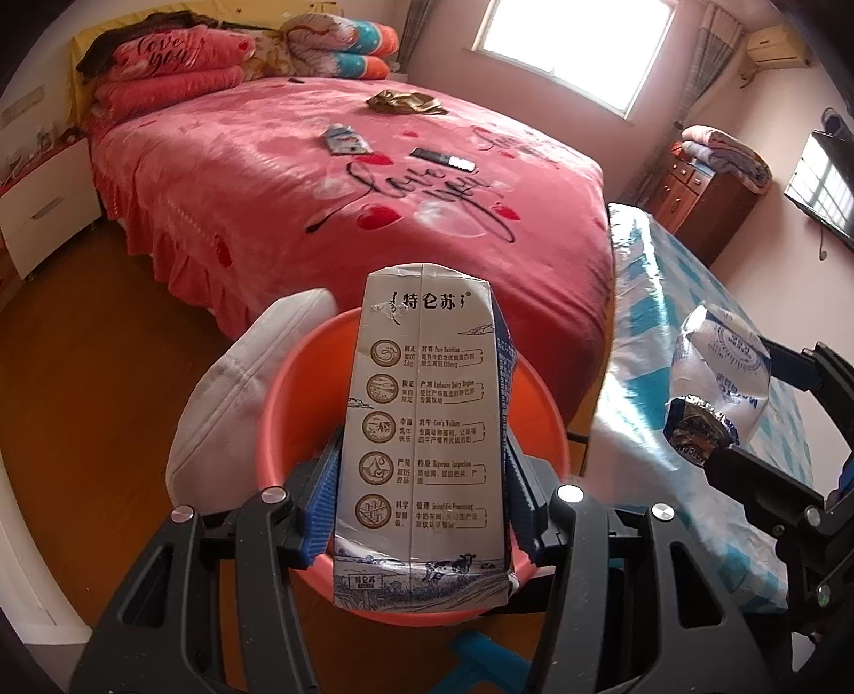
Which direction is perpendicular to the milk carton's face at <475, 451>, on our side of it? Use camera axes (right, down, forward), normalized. x=-0.01, y=-0.51, z=-0.86
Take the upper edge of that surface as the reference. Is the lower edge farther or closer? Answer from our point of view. Closer.
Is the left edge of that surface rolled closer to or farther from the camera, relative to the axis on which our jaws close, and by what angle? Farther by 2°.
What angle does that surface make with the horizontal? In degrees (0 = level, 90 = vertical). 17°.
